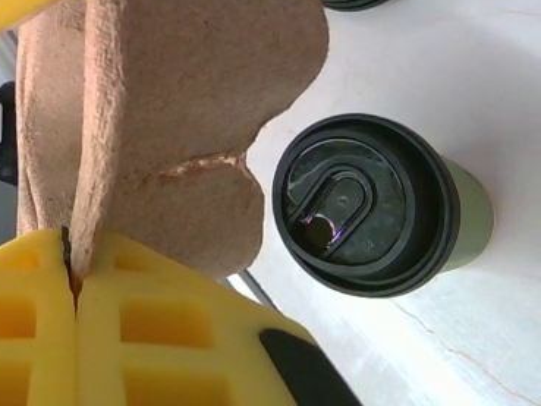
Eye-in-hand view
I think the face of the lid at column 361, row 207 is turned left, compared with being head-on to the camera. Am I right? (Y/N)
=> Y
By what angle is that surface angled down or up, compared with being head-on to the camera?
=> 0 deg
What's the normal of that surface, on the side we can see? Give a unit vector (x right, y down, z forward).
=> [-0.55, -0.01, -0.83]
